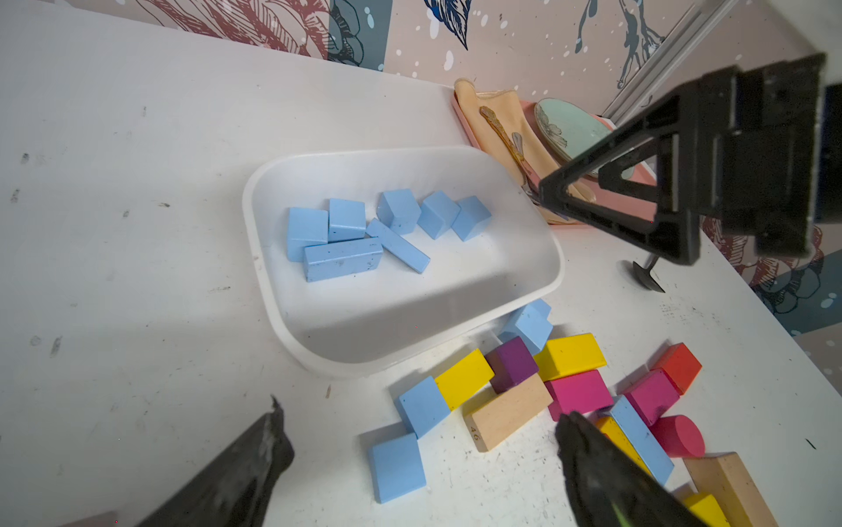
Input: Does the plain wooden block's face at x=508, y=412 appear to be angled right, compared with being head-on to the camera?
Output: yes
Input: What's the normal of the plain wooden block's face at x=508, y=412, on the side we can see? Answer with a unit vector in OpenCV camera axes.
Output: [0.34, -0.49, -0.80]
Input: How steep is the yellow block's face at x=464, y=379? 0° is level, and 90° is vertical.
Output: 1°
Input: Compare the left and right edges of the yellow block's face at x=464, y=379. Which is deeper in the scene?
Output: the right edge
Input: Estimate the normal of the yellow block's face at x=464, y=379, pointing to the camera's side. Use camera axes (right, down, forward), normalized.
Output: [0.32, -0.51, -0.80]
